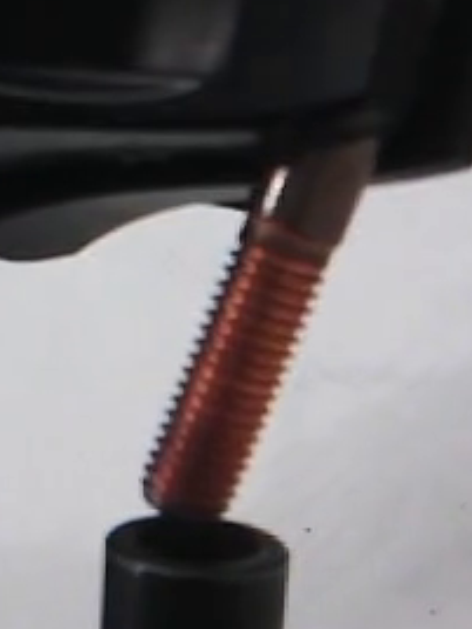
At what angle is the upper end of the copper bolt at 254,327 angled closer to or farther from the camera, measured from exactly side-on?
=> 11° closer
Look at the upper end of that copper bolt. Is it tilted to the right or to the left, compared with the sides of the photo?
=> right
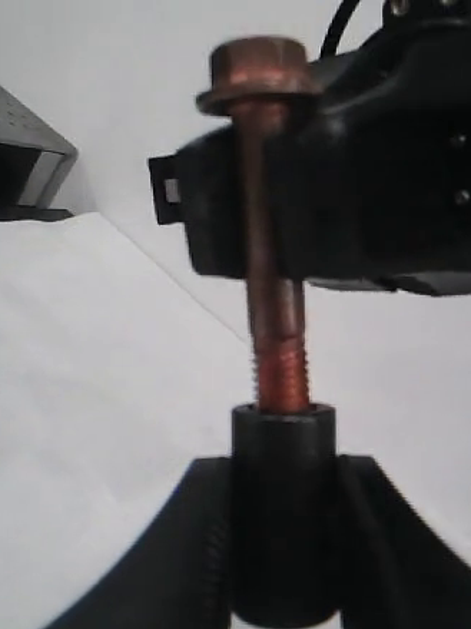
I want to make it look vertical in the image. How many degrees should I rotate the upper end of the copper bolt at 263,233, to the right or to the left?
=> turn it 7° right
